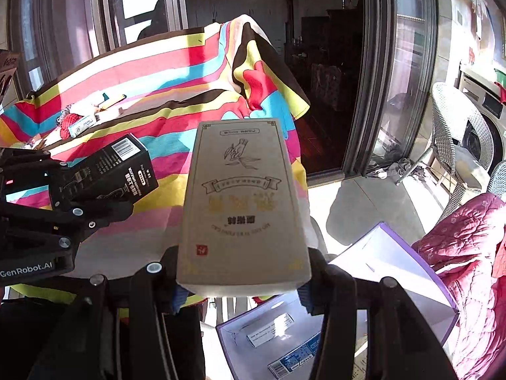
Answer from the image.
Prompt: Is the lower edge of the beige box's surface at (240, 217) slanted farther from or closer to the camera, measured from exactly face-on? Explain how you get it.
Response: Normal (right, down, forward): [0.04, -0.50, -0.86]
Result: Closer.

